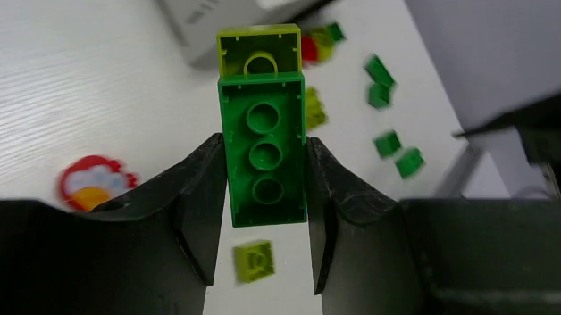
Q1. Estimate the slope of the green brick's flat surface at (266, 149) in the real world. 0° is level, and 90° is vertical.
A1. 39 deg.

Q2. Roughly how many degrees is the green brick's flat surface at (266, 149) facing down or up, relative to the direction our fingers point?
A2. Up by 39 deg.

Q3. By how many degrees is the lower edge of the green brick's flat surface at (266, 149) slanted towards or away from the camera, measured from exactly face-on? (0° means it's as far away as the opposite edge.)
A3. Away by 19 deg.

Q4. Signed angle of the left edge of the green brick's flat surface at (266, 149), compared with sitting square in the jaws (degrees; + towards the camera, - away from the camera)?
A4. 6

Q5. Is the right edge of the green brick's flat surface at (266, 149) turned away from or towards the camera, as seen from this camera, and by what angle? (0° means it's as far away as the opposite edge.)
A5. Away by 4 deg.

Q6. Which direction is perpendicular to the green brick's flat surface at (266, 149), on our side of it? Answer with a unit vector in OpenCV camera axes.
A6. [0.10, 0.35, -0.93]

